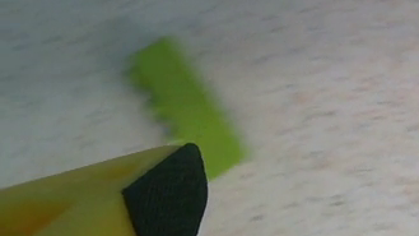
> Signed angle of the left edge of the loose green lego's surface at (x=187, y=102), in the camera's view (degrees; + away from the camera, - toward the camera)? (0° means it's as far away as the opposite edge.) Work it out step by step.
Normal (right, down, forward): (-0.02, -0.03, -1.00)
Result: 3
